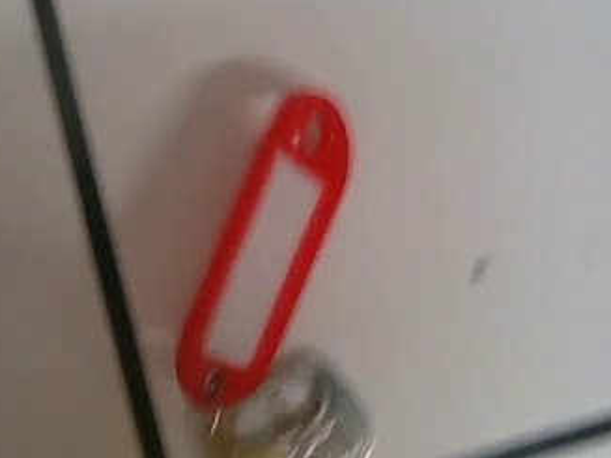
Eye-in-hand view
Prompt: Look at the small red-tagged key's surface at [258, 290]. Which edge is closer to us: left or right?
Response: Left

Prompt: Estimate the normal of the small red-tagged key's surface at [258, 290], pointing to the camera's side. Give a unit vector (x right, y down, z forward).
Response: x=0.20, y=-0.04, z=-0.98

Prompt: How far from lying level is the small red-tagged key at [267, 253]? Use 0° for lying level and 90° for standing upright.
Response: 1 degree

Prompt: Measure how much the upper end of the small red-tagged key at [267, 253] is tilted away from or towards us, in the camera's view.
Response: Away by 3 degrees

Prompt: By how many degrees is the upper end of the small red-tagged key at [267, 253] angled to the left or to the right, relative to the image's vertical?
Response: Right by 22 degrees

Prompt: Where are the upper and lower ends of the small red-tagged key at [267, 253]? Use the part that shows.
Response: [330, 96] and [204, 409]

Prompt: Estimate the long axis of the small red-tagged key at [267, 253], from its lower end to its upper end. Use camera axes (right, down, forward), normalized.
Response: x=0.37, y=-0.93, z=0.10

